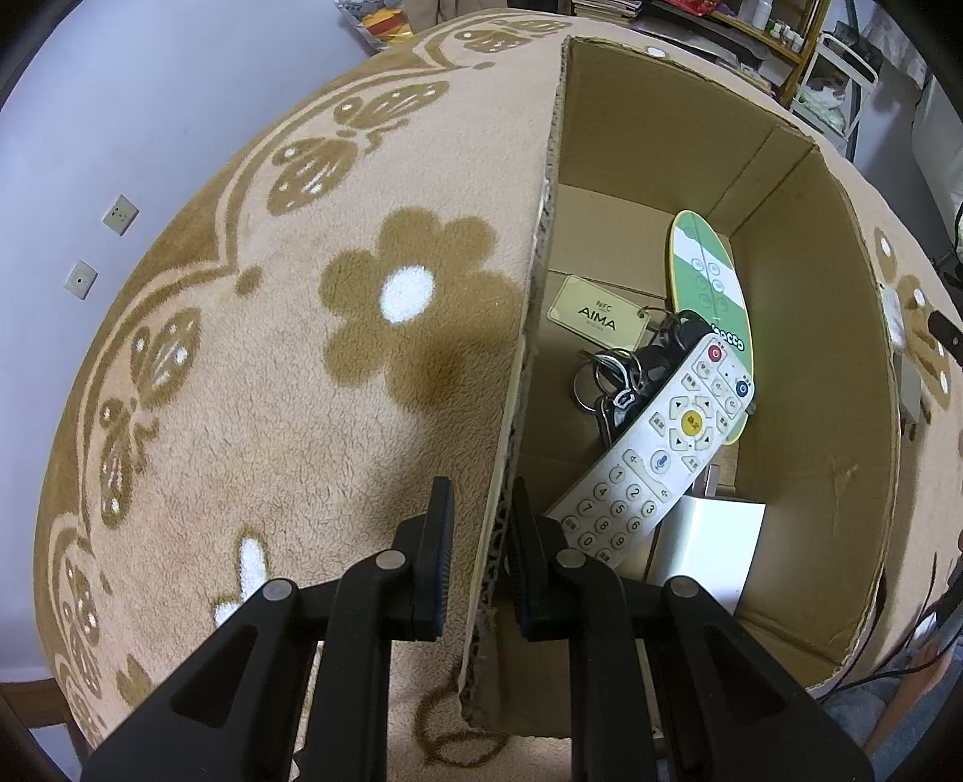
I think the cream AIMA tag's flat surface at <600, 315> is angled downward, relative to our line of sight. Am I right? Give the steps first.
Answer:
Normal (right, down, forward): (-0.11, -0.21, -0.97)
Result: no
